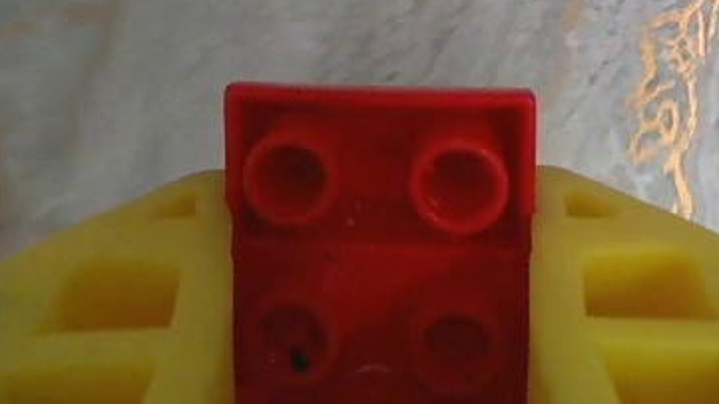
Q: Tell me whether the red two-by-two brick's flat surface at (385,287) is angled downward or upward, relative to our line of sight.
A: downward
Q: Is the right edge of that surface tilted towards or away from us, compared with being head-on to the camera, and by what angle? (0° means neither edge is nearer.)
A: 3 degrees towards us
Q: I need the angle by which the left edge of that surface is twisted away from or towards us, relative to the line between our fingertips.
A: 4 degrees away from us
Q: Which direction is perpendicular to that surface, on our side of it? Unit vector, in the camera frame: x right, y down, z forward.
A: (-0.09, 0.23, -0.97)
